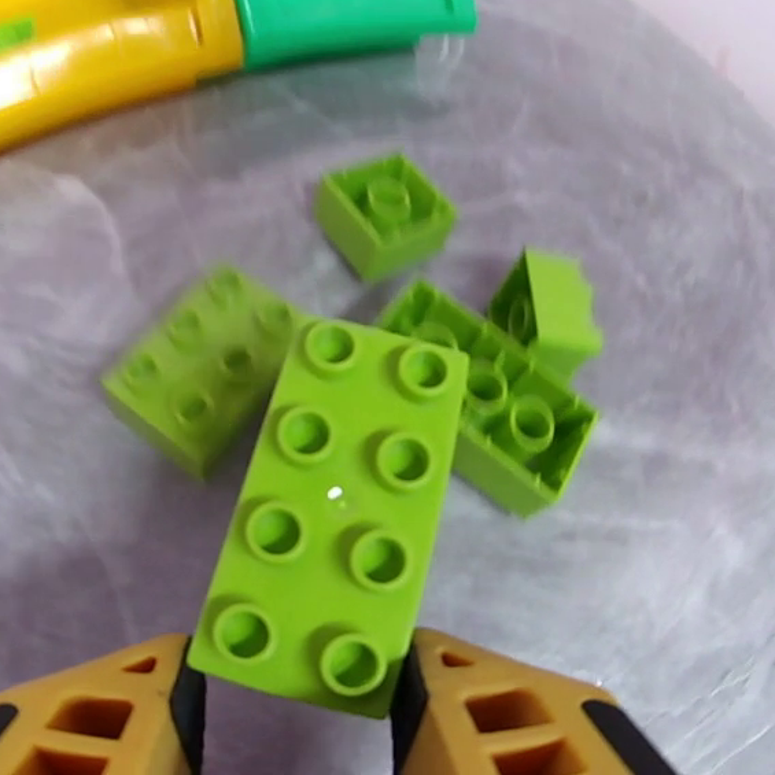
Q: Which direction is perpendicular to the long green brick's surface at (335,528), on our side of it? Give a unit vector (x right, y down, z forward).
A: x=0.10, y=-0.40, z=-0.91
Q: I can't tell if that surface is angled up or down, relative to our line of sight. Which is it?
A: Up
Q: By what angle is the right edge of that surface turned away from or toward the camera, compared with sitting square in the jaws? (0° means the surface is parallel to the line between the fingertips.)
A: 3° toward
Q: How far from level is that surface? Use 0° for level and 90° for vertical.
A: 9°
